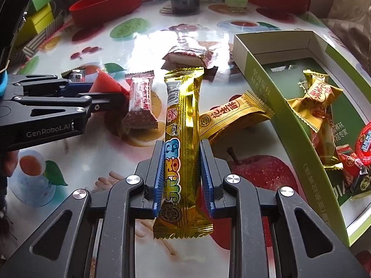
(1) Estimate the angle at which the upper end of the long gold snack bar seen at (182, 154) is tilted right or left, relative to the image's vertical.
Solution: 0°
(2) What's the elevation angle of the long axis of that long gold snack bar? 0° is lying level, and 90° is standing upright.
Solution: 8°
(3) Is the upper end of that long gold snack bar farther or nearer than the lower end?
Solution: Farther
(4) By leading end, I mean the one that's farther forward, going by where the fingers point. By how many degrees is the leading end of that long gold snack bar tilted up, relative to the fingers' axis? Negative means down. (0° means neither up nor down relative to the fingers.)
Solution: 42
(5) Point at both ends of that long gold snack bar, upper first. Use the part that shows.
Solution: (182, 66) and (181, 240)
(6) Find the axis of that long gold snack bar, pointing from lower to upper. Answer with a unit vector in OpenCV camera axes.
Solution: [-0.01, -0.94, 0.35]
